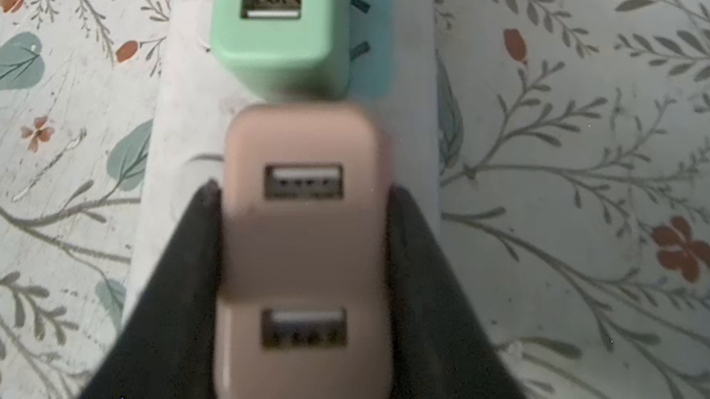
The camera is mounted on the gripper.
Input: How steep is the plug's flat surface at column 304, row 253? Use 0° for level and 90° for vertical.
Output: 10°
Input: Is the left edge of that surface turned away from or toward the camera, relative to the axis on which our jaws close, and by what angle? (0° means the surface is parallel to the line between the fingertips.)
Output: 0°
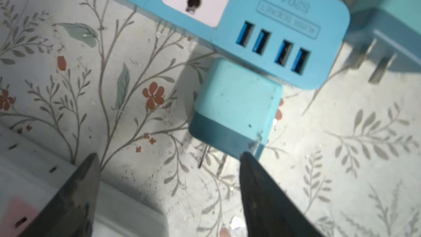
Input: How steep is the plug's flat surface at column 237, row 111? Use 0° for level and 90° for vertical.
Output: 3°
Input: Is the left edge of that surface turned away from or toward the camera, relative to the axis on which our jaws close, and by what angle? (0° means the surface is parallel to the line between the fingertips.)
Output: away by 3°
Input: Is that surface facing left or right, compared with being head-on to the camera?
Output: right
